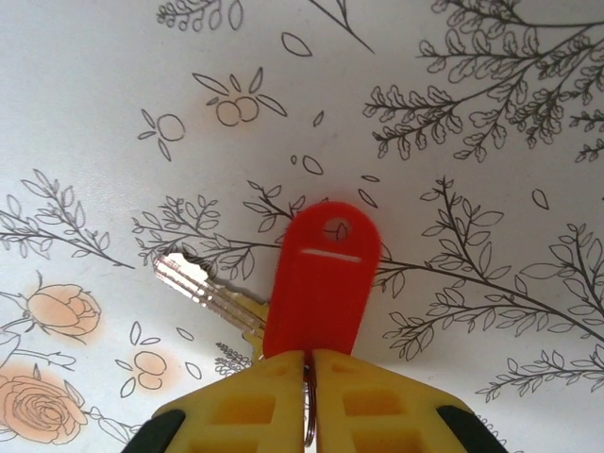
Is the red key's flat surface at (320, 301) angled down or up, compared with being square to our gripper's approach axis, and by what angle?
up by 5°
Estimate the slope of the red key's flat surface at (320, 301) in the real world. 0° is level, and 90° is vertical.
4°
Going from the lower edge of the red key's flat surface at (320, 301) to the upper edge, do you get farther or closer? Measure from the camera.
closer
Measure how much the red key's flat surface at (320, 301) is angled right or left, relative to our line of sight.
right by 4°
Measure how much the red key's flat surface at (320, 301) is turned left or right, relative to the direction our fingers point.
right by 1°
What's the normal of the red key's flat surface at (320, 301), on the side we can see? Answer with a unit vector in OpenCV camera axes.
x=0.02, y=0.35, z=-0.94
